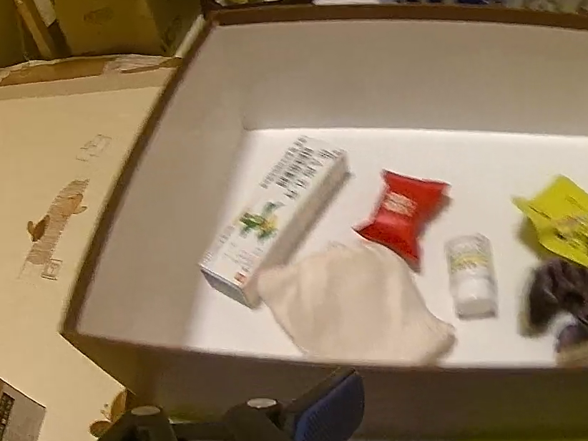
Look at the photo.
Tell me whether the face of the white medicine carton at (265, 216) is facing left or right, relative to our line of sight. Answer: Left.
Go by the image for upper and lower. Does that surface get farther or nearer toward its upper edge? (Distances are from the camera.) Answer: Farther.
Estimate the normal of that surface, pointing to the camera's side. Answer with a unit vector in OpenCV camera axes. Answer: x=-0.20, y=-0.59, z=-0.78
